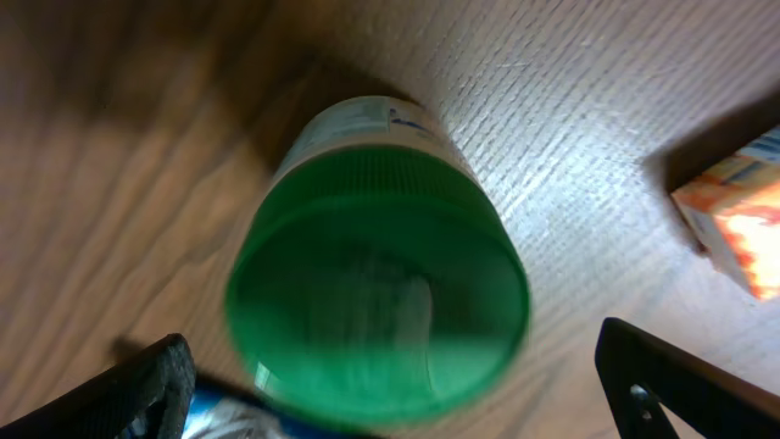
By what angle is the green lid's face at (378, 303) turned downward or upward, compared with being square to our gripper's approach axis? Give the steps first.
Normal (right, down, forward): (0.03, 0.42, -0.91)
Fingers: (0.00, -0.42, 0.91)
Result: 0 degrees

